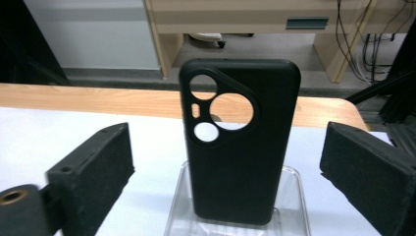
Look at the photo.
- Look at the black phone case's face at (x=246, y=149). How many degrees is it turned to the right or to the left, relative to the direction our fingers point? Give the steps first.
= Normal (right, down, forward): (-0.12, 0.53, -0.84)
Fingers: (-0.01, -0.31, 0.95)
Result: To the left by 8°
